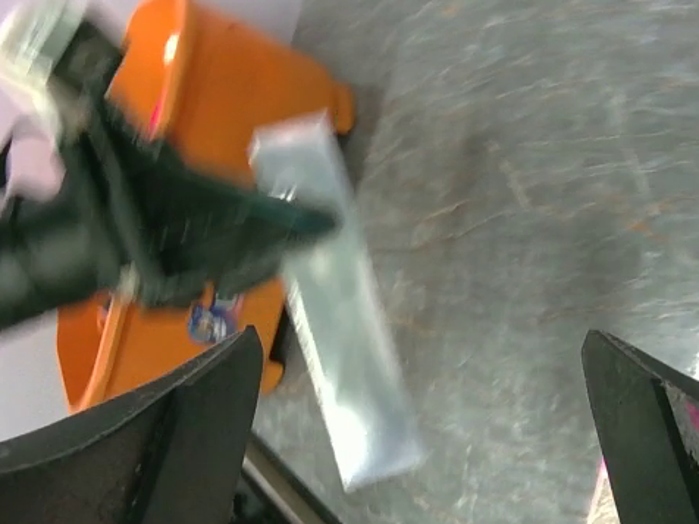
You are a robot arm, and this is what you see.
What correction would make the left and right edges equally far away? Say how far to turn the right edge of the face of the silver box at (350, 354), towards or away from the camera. turn it 4 deg away from the camera
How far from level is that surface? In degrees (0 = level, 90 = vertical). 48 deg
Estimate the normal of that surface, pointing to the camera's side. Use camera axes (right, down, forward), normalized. x=-0.07, y=-0.22, z=-0.97
